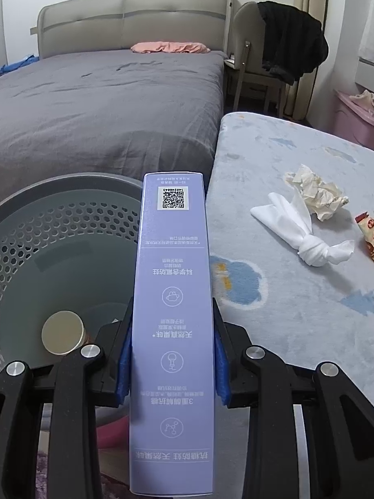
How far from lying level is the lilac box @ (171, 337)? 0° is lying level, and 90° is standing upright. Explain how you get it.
Ends: upper (172, 172); lower (171, 496)
Axis, lower to upper (right, down, forward): (-0.03, -0.88, 0.48)
Up: (0.09, -0.63, -0.77)
Result: 11 degrees
